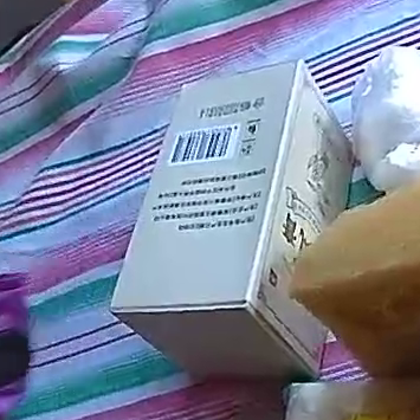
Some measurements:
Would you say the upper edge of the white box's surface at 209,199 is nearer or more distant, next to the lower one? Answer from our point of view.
more distant

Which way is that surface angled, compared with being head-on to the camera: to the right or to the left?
to the left

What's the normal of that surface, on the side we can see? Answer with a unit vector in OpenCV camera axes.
[-0.47, -0.56, -0.68]

